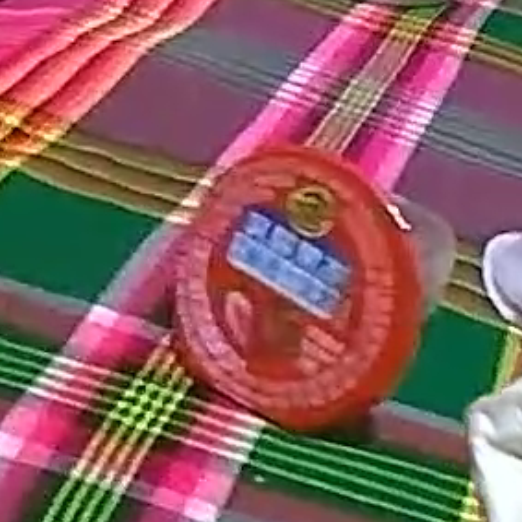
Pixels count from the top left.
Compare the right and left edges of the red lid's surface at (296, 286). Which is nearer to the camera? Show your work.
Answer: Normal (right, down, forward): [-0.54, 0.10, -0.84]
Result: Right.
